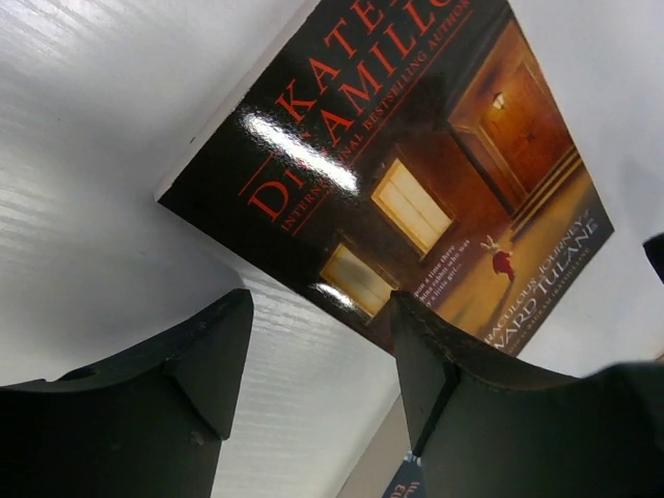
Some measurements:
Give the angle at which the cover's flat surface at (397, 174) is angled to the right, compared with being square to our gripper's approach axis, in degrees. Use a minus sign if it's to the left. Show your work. Normal (right, down, forward): [0.44, 0.35, -0.82]
Fingers: [0.00, -0.77, 0.64]
Result: 29
